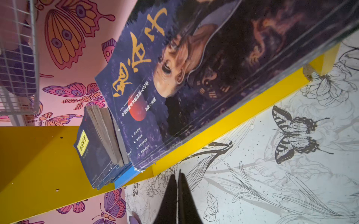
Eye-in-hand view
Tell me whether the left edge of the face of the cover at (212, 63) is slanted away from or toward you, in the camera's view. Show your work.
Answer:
Normal (right, down, forward): (-0.63, 0.09, -0.77)
Result: Away from me
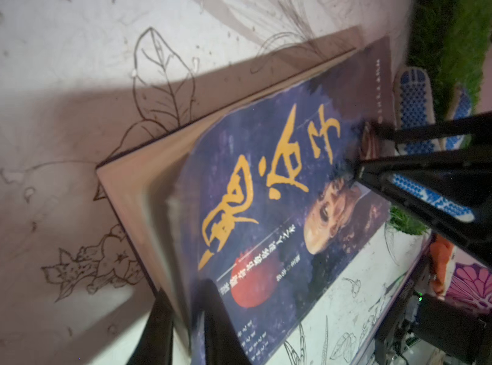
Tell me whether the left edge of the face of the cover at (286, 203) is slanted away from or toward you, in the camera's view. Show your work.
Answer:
Normal (right, down, forward): (0.70, 0.13, -0.71)
Result: Toward me
